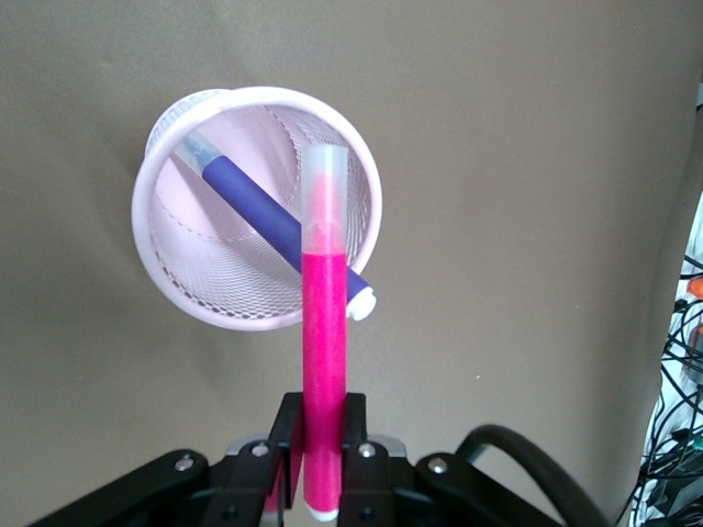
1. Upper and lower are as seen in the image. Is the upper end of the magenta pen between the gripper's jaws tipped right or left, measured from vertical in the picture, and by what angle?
0 degrees
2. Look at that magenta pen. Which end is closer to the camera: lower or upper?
Upper
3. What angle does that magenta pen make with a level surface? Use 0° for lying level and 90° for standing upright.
18 degrees
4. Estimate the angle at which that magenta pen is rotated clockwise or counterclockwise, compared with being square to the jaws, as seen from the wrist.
1 degree clockwise
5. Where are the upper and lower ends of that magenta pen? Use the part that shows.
x=324, y=145 and x=324, y=521
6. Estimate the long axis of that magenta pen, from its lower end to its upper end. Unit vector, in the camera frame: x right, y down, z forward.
[0.00, -1.00, -0.09]
